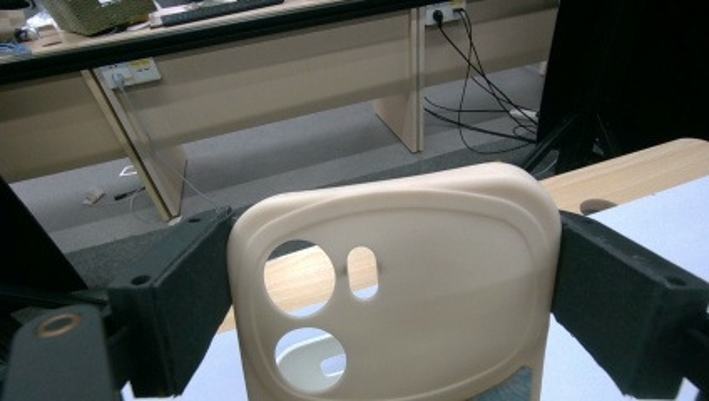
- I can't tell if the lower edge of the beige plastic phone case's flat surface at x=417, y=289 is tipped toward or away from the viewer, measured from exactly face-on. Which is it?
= Away.
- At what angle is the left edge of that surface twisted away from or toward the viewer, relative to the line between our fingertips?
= 1 degree toward.
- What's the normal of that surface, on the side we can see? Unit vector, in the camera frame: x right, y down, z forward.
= x=0.02, y=0.24, z=-0.97
